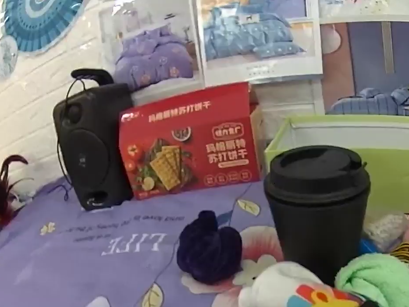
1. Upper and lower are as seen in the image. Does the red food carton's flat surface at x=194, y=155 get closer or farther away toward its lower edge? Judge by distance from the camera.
farther away
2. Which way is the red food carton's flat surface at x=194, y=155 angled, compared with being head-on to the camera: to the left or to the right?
left
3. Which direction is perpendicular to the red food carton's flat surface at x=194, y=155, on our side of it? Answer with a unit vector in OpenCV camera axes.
(-0.27, 0.29, -0.92)
